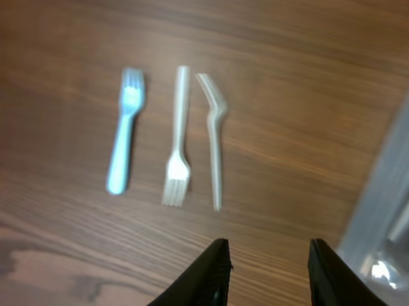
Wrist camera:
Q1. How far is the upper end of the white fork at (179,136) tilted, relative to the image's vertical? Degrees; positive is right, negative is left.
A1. 3

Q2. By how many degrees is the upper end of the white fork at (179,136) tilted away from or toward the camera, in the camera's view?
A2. toward the camera by 7 degrees

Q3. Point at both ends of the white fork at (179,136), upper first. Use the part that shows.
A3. (183,66) and (175,206)

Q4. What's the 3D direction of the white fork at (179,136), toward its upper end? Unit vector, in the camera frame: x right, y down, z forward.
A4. (0.06, -0.98, -0.17)

